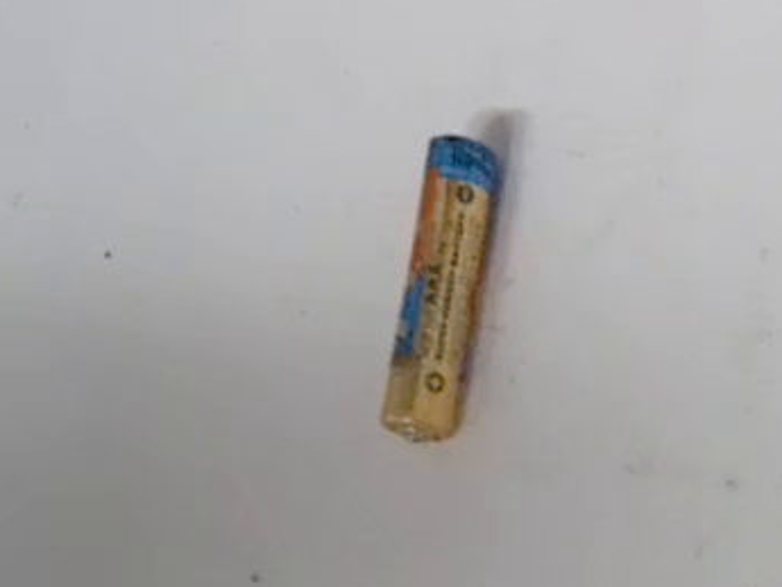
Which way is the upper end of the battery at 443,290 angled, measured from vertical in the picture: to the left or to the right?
right

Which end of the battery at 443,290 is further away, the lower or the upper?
upper

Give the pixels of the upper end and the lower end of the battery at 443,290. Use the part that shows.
467,136 and 420,441

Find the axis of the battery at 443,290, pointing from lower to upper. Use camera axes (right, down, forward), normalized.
x=0.17, y=-0.96, z=0.23

